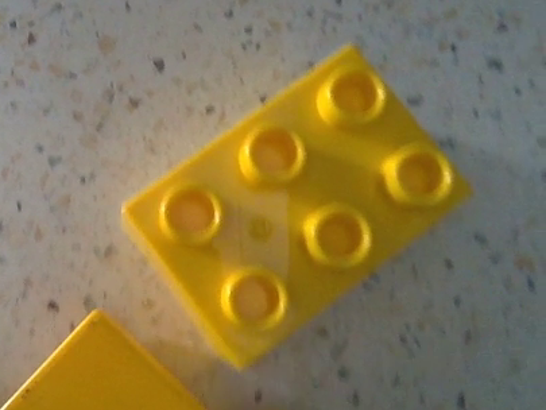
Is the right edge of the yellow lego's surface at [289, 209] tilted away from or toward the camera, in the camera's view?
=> away
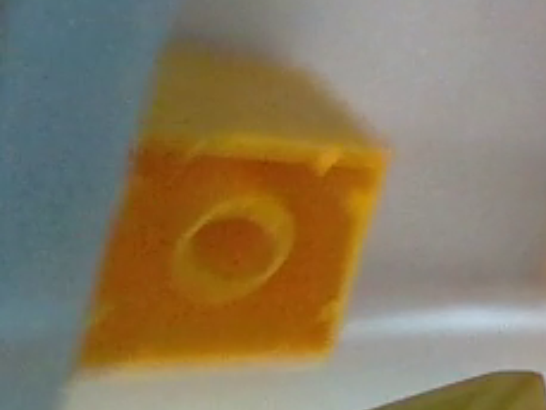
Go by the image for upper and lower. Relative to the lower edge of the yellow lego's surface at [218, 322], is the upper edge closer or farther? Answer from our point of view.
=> closer
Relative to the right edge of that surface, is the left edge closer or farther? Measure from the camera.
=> closer
